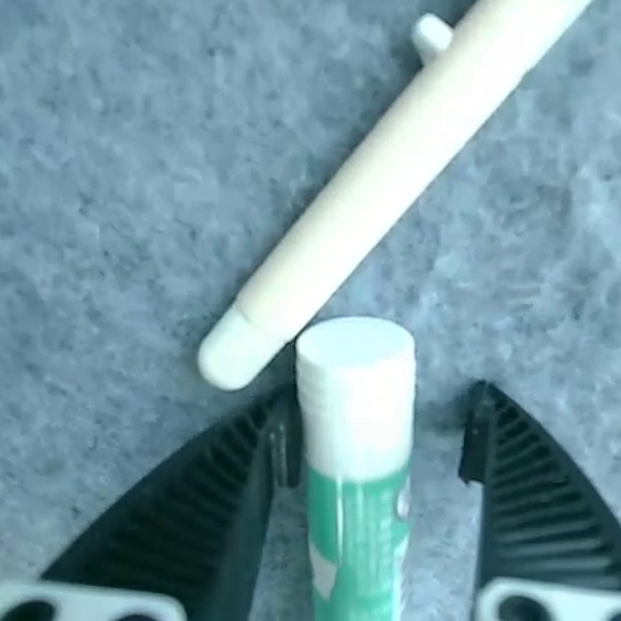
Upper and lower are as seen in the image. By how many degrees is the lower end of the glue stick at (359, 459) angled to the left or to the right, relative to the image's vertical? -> Left by 1 degree.
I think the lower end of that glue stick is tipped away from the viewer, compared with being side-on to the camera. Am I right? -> Yes.
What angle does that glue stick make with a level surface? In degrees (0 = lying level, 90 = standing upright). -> 2 degrees.
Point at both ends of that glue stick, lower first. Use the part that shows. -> (356, 620) and (362, 318)
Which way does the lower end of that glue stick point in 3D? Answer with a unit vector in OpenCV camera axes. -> (0.01, 0.93, 0.37)
